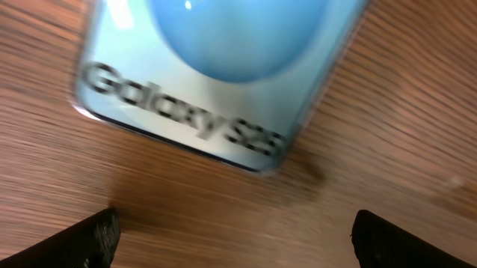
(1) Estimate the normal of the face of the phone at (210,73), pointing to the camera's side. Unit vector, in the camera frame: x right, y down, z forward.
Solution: (0.13, 0.37, -0.92)
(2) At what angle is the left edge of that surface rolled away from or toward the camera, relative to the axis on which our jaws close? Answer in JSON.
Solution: {"direction": "toward", "degrees": 8}
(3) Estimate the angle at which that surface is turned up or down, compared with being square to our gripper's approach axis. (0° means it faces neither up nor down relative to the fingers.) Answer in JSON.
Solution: {"direction": "up", "degrees": 4}
